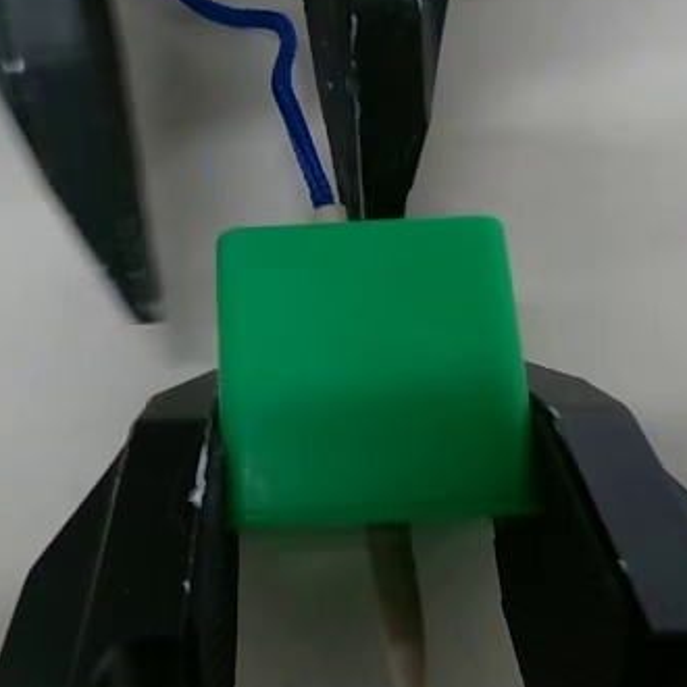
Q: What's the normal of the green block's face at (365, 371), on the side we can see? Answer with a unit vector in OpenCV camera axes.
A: x=0.03, y=-0.31, z=-0.95
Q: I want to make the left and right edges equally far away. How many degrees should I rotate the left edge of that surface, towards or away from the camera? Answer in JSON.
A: {"turn": "away", "degrees": 3}
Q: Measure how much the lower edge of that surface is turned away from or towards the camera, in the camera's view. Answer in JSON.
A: {"direction": "towards", "degrees": 16}
